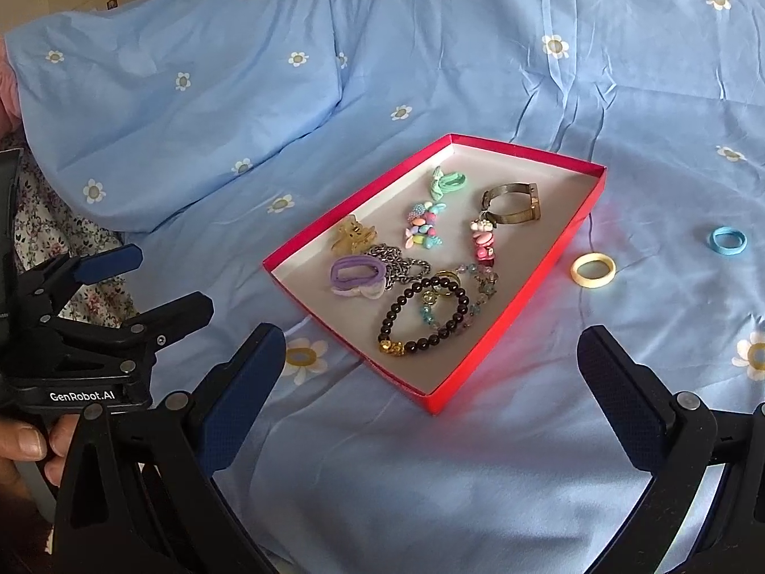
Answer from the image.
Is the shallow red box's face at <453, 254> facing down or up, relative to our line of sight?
up
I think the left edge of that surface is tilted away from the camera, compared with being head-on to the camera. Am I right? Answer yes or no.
yes
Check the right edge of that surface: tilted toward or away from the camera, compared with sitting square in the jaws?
toward the camera
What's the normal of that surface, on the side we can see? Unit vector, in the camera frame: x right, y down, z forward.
(-0.28, -0.69, -0.67)
